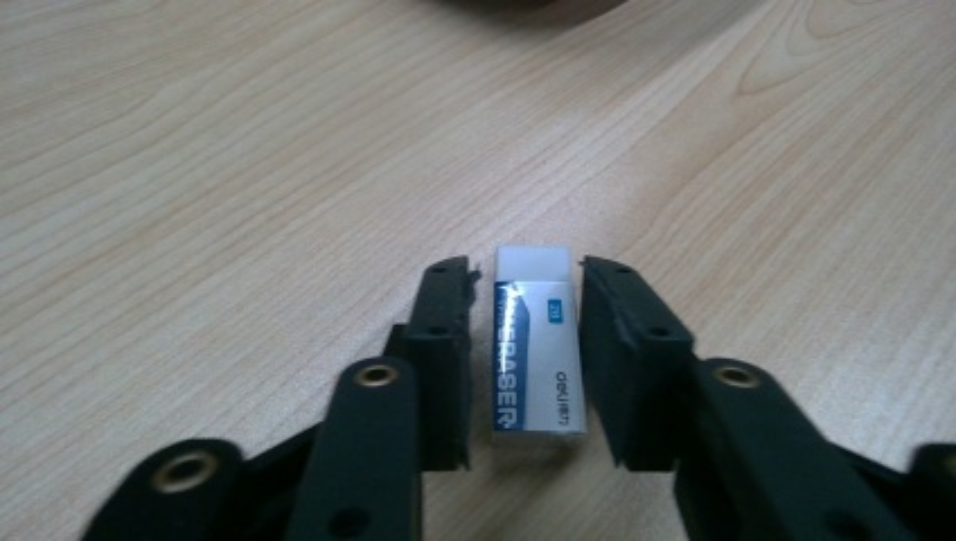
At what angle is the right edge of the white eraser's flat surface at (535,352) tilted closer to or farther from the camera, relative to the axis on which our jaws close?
farther by 3 degrees
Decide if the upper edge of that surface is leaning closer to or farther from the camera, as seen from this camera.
farther
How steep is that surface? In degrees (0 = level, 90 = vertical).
5 degrees
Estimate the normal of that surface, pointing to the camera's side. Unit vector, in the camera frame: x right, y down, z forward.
(0.06, -0.56, -0.83)
